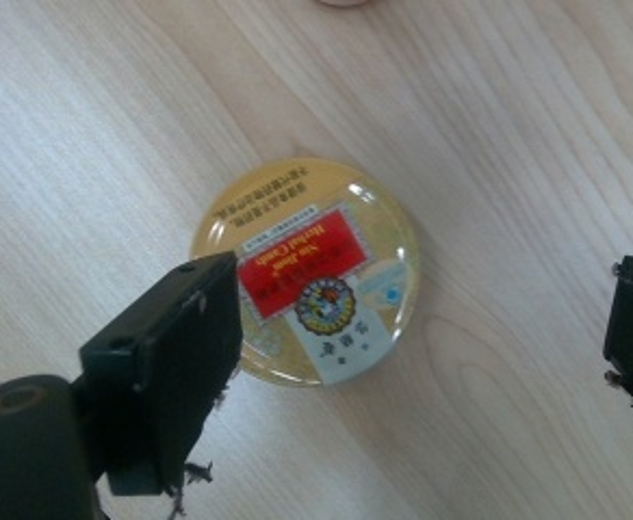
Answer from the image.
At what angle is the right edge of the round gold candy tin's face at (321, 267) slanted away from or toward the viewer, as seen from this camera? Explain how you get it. Normal (right, down, forward): [-0.01, 0.00, -1.00]
Result: 0 deg
